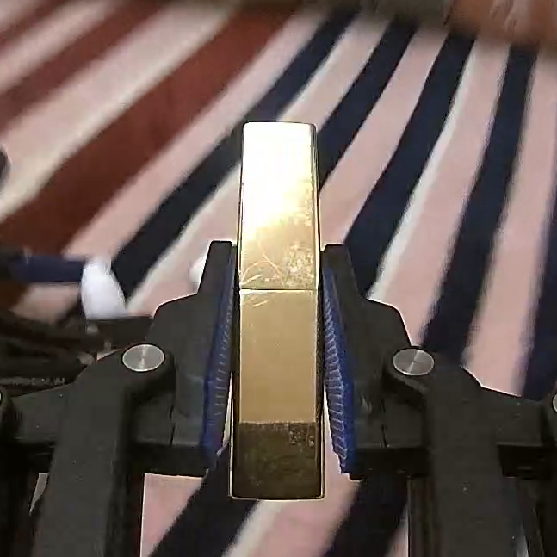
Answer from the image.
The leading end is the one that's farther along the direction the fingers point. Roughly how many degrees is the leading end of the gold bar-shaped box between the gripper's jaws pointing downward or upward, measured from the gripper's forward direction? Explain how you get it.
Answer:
Ends: upper (x=280, y=122); lower (x=277, y=500)
Axis, lower to upper (right, down, forward): x=0.00, y=-0.96, z=0.29
Fingers: x=-0.02, y=-0.52, z=0.85
Result: 42° up
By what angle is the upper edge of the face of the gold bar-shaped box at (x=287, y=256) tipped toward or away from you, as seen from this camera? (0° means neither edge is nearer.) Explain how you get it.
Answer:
Normal (right, down, forward): x=-0.06, y=-0.31, z=-0.95
Result: 21° away
